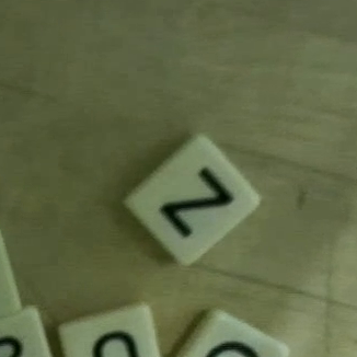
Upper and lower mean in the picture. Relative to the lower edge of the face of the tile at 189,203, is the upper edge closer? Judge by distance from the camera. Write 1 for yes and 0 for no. 1
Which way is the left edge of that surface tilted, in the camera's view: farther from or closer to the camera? Closer.
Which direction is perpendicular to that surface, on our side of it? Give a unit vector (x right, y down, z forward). (0.34, 0.13, -0.93)
